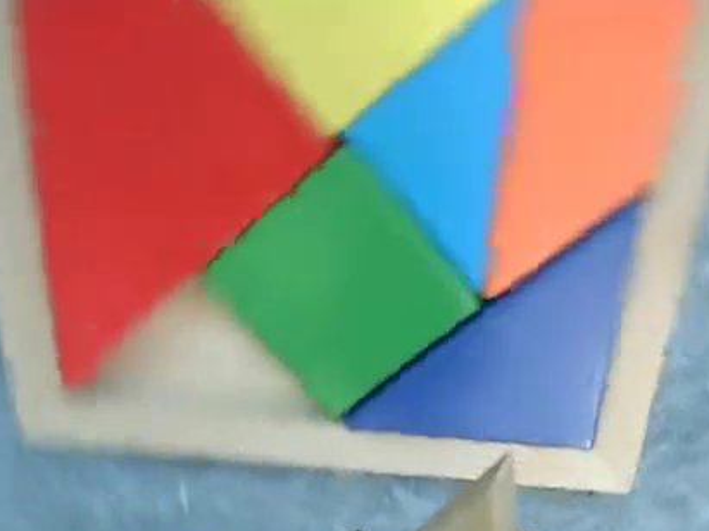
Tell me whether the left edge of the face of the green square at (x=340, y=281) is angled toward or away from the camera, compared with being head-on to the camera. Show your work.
Normal (right, down, forward): x=-0.16, y=0.29, z=-0.94
Result: Away
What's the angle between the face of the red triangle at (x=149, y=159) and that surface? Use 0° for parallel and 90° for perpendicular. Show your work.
Normal (right, down, forward): x=-0.17, y=0.28, z=-0.94
Other normal: x=-0.16, y=0.29, z=-0.94
Result: 1 degree
